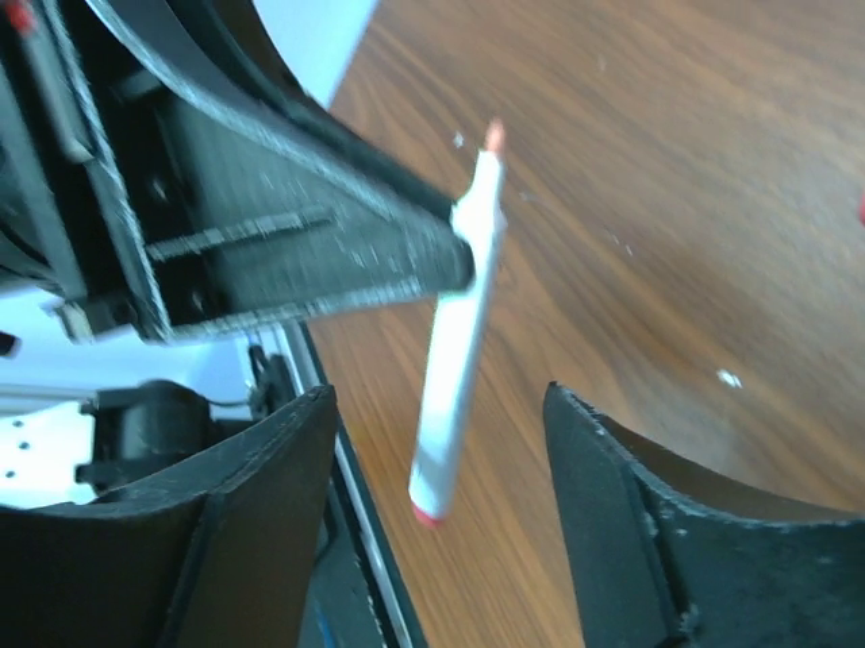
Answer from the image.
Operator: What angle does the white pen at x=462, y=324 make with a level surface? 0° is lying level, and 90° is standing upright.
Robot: 15 degrees.
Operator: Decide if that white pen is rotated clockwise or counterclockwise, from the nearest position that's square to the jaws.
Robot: CW.
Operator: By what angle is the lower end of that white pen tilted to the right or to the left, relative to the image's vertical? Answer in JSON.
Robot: {"direction": "left", "degrees": 12}
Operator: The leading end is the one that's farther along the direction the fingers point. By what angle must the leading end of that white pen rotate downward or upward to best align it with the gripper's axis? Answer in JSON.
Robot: {"turn": "down", "degrees": 64}
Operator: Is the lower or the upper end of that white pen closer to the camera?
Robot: Upper.
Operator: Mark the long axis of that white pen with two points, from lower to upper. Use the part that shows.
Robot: x=421, y=524 and x=504, y=122
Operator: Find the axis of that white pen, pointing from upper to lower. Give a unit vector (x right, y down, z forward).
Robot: [-0.16, 0.90, 0.39]
